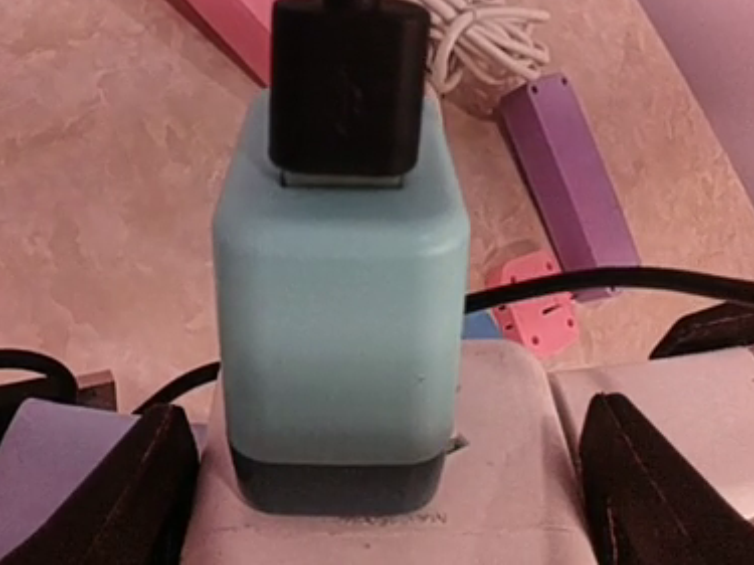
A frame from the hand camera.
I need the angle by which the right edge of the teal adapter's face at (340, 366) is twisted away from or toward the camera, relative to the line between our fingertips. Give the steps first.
Normal (right, down, forward): x=0.04, y=0.54, z=-0.84
Line between the fingertips: x=1.00, y=-0.02, z=-0.01
Result: 2° away

